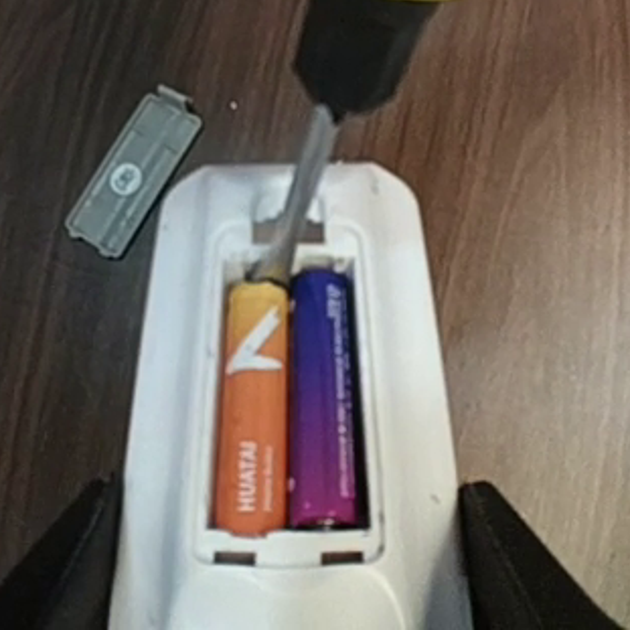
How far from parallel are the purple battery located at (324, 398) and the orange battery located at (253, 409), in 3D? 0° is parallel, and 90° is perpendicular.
2°
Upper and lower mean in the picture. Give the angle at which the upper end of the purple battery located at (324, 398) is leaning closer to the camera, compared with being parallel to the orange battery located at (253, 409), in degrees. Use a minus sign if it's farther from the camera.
1
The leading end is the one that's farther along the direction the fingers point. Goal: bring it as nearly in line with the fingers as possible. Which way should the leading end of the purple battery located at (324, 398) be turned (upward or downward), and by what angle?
turn it 21° down
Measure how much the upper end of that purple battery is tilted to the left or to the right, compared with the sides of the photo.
0°
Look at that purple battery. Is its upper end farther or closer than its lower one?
farther
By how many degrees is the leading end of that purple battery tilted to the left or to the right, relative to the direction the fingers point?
1° right
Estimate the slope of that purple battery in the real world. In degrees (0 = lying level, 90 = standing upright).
26°
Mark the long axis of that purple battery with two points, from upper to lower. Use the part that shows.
(322, 270) and (324, 527)
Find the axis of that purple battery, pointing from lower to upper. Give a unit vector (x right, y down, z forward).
[0.00, -0.85, 0.53]
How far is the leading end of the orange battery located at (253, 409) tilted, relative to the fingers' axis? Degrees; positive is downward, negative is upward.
-20
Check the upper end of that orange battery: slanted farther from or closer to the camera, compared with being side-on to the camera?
farther
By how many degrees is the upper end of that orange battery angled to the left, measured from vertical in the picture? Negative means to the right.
-2
